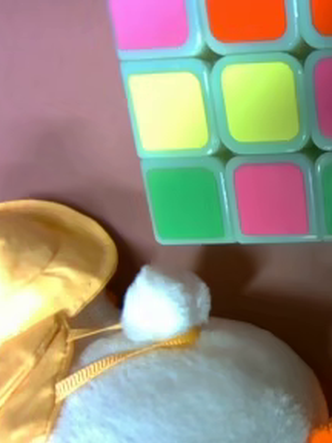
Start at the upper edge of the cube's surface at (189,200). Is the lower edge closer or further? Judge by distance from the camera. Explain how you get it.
Normal (right, down, forward): [-0.44, 0.23, -0.87]
Result: Further
